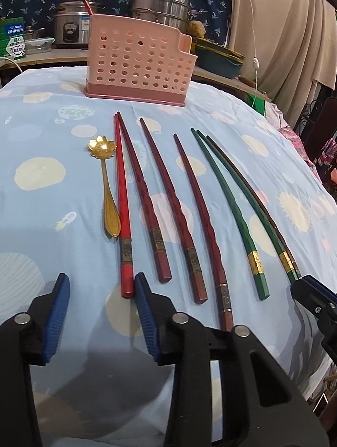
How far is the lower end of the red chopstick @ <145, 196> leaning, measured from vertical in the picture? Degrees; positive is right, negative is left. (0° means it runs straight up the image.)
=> 16
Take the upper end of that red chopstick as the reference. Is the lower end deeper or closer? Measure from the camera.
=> closer
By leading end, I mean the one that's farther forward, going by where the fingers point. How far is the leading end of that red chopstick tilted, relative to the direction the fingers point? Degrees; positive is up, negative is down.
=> 38
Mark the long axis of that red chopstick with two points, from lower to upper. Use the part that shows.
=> <166, 282> and <117, 111>
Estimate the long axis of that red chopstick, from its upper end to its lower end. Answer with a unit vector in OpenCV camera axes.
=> [0.26, 0.80, -0.54]
